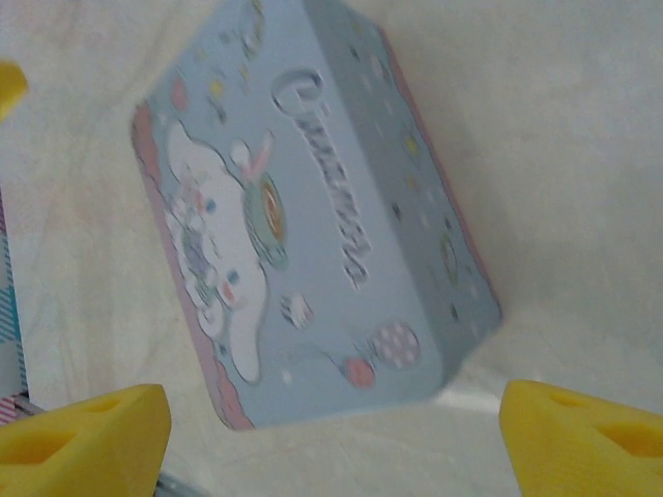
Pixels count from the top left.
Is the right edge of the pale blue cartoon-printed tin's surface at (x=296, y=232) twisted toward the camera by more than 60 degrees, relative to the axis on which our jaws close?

no

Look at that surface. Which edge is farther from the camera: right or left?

the left edge

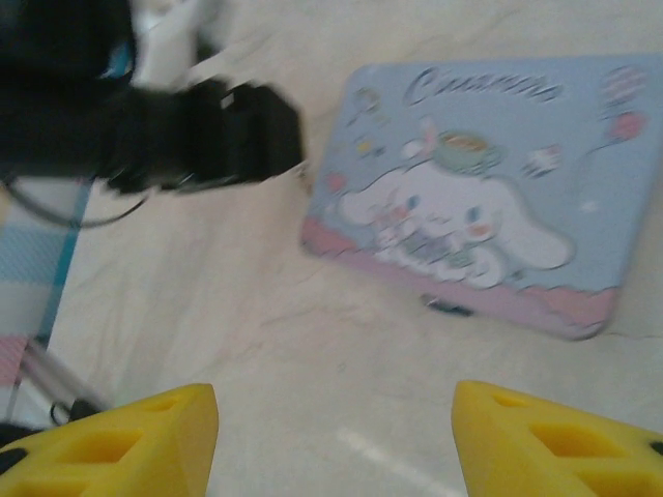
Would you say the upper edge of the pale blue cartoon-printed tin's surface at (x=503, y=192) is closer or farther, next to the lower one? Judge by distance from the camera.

farther

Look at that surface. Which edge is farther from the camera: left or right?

the left edge

